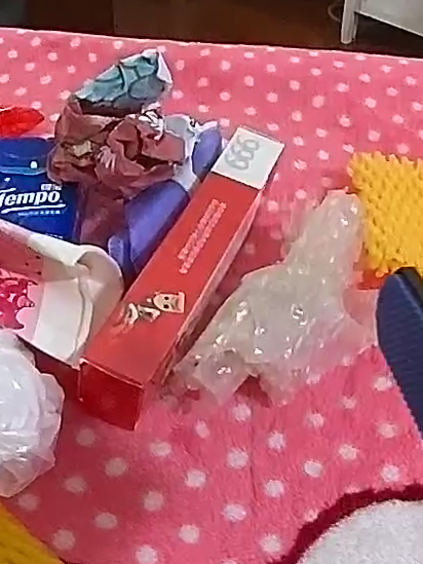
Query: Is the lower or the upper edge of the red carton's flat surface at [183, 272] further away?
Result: Upper
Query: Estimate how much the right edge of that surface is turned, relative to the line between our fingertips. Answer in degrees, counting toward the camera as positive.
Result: -2
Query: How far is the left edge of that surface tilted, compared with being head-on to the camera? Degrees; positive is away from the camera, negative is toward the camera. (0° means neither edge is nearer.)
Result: -5
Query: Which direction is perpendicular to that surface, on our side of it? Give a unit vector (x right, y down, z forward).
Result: (0.10, -0.60, -0.79)
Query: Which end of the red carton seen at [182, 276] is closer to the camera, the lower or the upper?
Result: Lower
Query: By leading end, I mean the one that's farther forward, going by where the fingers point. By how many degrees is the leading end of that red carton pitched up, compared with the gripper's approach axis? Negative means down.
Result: 22
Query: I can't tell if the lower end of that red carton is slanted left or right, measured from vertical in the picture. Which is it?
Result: Left
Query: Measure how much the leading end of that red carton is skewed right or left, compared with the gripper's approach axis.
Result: Right by 28°
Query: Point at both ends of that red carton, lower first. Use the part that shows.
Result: [95, 415] and [265, 134]
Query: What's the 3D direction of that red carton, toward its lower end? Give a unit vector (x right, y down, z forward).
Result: (-0.39, 0.71, -0.58)
